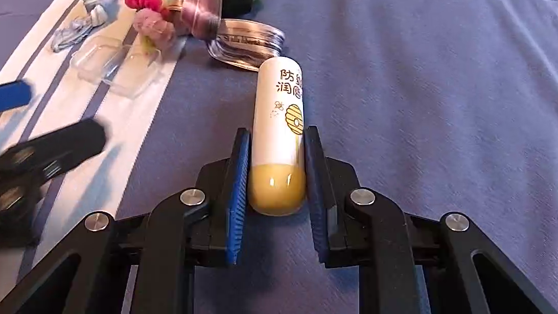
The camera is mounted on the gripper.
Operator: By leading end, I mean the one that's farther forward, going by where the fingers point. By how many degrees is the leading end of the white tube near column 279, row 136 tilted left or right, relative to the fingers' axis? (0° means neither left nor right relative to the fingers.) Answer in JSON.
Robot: {"direction": "right", "degrees": 1}
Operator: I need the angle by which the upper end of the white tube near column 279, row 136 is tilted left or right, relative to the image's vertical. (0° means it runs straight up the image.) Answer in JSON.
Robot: {"direction": "right", "degrees": 1}
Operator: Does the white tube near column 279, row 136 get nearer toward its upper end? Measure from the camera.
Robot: no
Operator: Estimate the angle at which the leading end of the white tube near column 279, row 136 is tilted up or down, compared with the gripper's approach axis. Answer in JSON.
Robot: {"direction": "up", "degrees": 31}
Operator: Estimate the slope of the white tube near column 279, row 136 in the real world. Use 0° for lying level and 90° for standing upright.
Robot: 0°
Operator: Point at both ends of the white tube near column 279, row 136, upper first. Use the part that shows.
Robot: column 279, row 57 and column 278, row 215
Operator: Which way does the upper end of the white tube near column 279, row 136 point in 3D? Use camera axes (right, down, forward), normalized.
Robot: (0.01, -0.89, 0.45)
